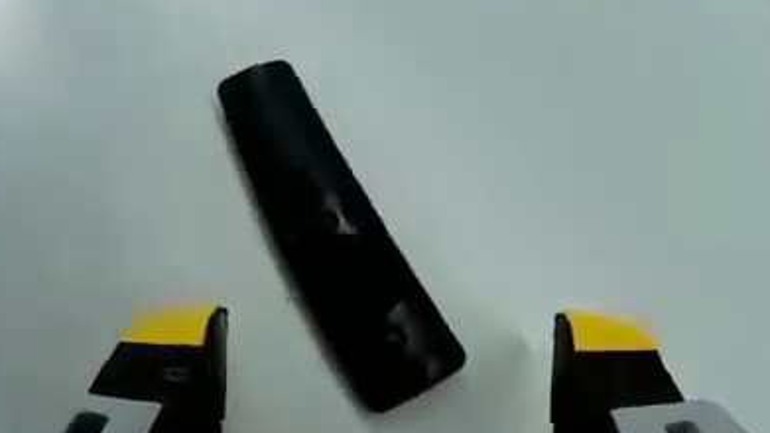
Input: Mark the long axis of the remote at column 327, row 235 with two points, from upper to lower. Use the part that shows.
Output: column 252, row 65 and column 415, row 398
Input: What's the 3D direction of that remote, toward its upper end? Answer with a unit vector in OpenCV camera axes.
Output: [-0.46, -0.83, 0.32]
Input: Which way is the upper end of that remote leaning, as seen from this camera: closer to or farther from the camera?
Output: farther from the camera
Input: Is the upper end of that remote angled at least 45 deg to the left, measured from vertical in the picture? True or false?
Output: false
